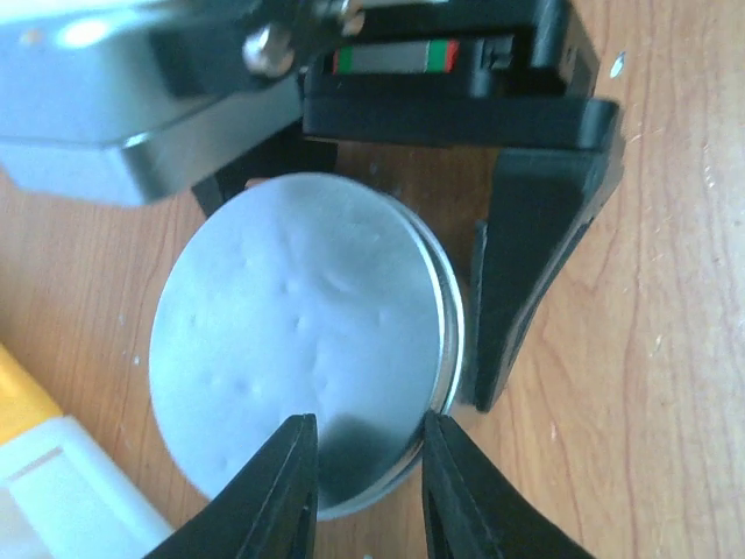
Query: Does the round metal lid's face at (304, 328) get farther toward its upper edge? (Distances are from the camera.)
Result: yep
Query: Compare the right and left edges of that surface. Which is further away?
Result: left
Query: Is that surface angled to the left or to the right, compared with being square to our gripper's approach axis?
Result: left
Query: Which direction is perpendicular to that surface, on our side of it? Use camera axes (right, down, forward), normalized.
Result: x=-0.37, y=-0.23, z=-0.90
